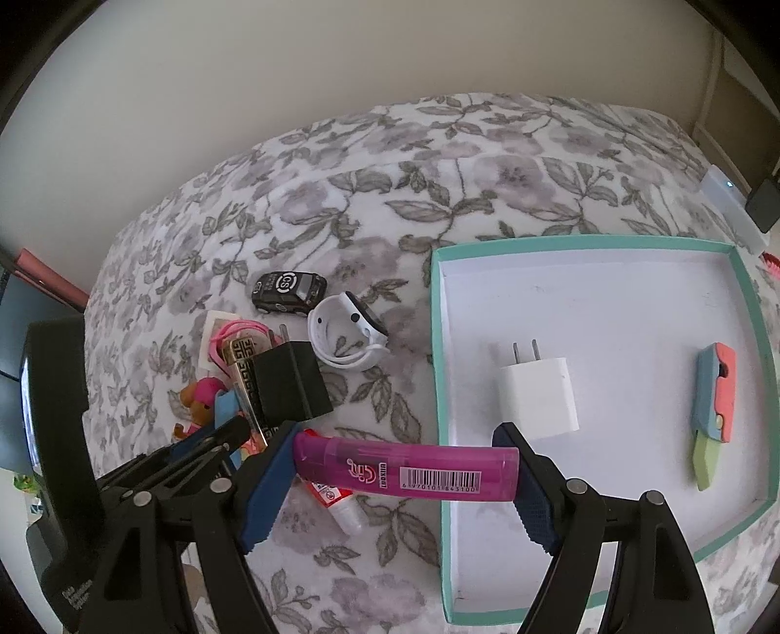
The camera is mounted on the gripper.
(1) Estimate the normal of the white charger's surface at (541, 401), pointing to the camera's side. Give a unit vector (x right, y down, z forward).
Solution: x=-0.26, y=-0.41, z=-0.87
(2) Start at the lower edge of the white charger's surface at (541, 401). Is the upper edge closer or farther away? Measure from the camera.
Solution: Farther away
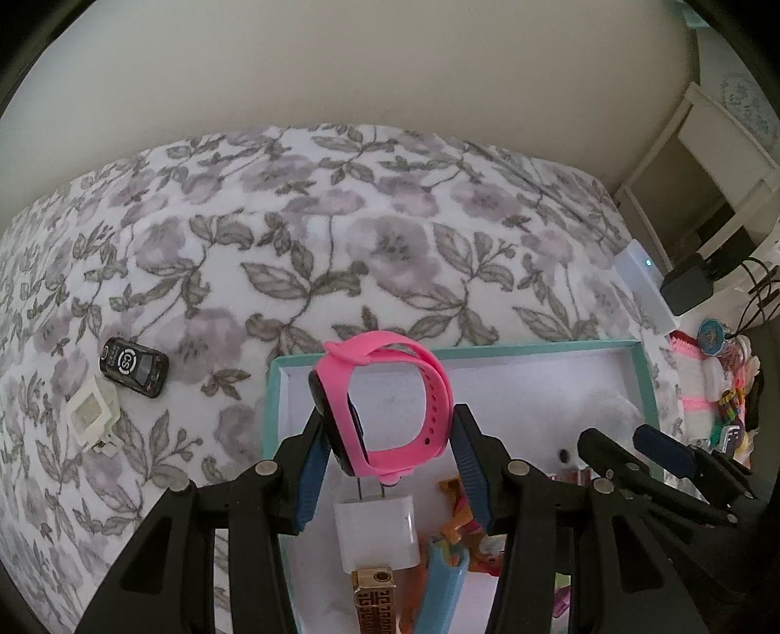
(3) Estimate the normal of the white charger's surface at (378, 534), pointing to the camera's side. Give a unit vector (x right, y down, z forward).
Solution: x=0.13, y=-0.45, z=-0.89
